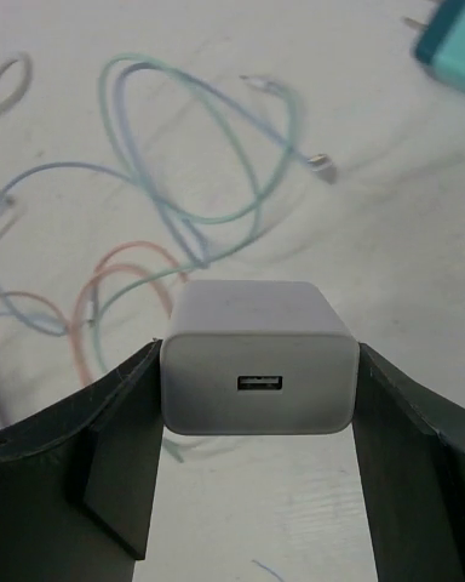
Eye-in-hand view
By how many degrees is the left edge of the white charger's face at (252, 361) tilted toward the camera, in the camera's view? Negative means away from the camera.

-1

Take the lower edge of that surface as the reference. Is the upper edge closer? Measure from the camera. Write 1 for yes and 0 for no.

1

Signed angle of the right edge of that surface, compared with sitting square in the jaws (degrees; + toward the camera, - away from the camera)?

-1

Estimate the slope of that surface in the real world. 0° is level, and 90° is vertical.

35 deg

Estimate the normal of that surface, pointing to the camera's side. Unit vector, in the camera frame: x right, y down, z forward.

(-0.06, 0.11, -0.99)

